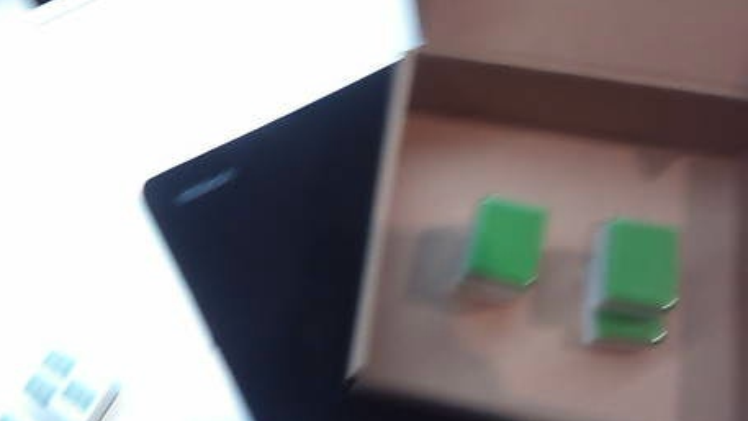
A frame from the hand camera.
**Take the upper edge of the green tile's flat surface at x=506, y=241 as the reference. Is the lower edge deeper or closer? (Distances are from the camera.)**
closer

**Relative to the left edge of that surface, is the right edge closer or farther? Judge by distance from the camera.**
farther

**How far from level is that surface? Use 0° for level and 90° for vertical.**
1 deg

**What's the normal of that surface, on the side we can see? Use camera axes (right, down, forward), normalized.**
x=0.09, y=-0.37, z=-0.92

